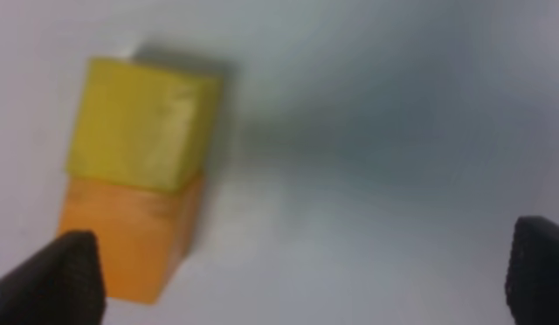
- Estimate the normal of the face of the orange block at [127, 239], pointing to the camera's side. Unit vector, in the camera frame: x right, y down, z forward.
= x=-0.01, y=0.12, z=-0.99
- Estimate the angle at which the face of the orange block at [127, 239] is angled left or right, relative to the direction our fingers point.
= Left by 3 deg
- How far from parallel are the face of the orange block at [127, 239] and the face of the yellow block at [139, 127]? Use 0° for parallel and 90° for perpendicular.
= 3 deg
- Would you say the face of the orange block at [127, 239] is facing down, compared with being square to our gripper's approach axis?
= Nope
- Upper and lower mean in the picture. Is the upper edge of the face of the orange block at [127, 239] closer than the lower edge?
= Yep
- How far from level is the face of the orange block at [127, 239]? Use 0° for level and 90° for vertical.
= 4 deg
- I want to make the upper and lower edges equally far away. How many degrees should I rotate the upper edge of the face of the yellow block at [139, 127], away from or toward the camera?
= 0 deg
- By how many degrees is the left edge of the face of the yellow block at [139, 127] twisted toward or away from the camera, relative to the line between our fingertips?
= Away from the camera by 2 deg
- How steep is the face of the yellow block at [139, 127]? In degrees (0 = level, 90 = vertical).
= 6 deg
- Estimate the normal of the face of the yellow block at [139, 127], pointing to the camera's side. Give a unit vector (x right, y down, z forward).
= x=-0.01, y=0.07, z=-1.00
